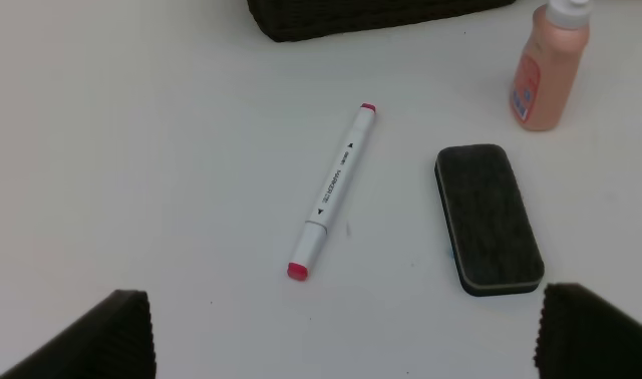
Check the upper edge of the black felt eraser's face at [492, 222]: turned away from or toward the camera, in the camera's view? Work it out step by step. Normal (right, down, forward): (-0.03, -0.56, -0.83)
Result: Away.
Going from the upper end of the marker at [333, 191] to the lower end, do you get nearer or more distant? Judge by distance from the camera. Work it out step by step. Ends: lower [294, 278]; upper [371, 104]
Axis, upper to lower (right, down, forward): (-0.36, 0.78, -0.51)
Result: Nearer.
